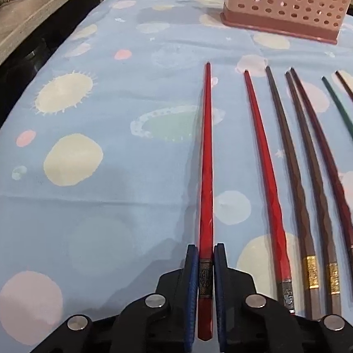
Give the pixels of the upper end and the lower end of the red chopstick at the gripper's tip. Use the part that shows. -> (x=207, y=62) and (x=205, y=340)
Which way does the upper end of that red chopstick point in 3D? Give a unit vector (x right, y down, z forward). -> [0.08, -0.78, 0.63]
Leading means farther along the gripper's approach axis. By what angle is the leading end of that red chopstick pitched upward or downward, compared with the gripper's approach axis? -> 37 degrees up
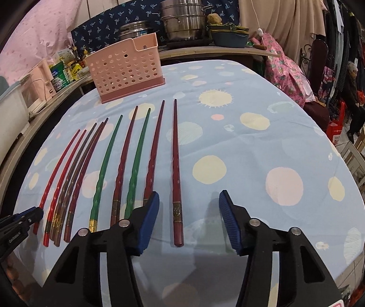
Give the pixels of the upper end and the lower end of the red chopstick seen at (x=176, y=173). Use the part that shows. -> (x=175, y=99) and (x=179, y=246)
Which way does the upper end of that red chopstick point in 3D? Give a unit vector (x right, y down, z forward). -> [-0.04, -0.73, 0.69]
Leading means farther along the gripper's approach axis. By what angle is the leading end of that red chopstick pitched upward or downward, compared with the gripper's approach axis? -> 34 degrees up
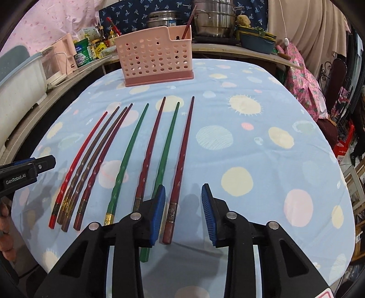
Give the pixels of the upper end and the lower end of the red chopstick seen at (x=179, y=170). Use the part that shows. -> (x=193, y=96) and (x=166, y=244)
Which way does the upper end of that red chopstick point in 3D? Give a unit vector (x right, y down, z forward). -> [0.14, -0.75, 0.64]
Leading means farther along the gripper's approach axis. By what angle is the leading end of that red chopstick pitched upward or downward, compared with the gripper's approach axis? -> 37 degrees up
